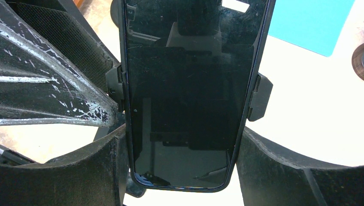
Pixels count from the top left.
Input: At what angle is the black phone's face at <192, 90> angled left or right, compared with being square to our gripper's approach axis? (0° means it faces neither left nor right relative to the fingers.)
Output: left by 1 degree
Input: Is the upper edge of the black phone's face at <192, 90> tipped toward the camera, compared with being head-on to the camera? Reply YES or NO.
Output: YES
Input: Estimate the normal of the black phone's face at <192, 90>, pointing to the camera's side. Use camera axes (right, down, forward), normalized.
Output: [-0.03, 0.40, -0.92]
